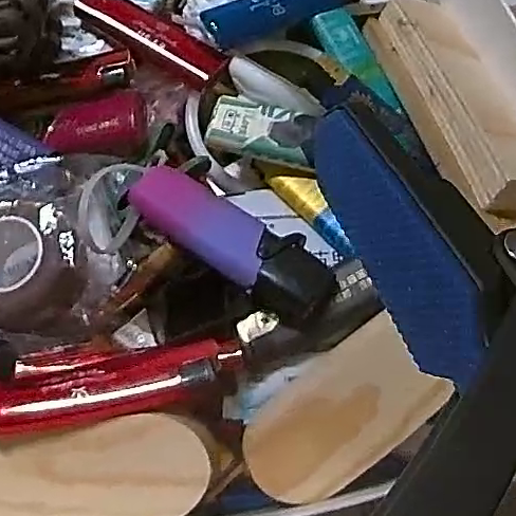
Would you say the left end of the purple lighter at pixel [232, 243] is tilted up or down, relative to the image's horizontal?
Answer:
up
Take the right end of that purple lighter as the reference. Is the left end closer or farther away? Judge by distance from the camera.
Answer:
farther away
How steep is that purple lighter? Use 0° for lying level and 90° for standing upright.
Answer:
5 deg
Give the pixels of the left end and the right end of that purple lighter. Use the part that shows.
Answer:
[139, 176] and [326, 306]
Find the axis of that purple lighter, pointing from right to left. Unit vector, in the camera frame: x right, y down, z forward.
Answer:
(-0.78, -0.56, 0.26)
